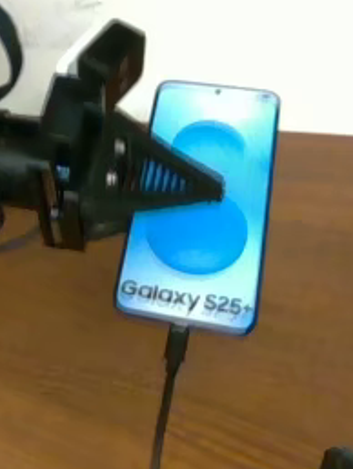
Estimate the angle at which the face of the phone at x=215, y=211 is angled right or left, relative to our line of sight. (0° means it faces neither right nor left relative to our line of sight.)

9 degrees right

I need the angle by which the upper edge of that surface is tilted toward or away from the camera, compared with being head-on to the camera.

25 degrees away

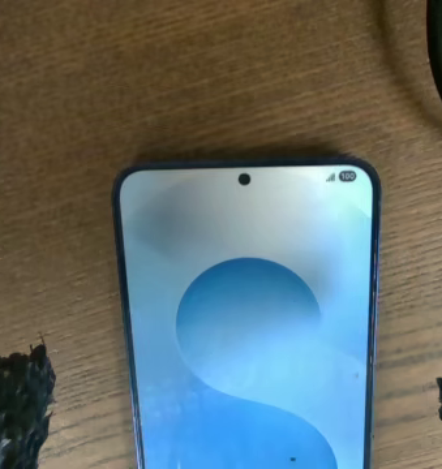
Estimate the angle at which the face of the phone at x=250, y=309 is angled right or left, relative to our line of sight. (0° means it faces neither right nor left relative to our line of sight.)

3 degrees left

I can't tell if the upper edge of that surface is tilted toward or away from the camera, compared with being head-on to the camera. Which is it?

toward

